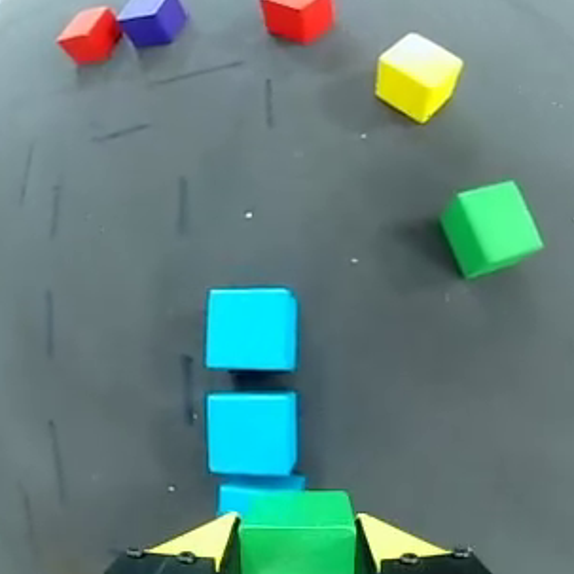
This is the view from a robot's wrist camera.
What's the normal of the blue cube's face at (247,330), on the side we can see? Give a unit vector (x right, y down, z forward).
(-0.12, -0.24, -0.96)

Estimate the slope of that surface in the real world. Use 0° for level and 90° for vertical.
2 degrees

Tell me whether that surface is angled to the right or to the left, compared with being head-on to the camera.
left

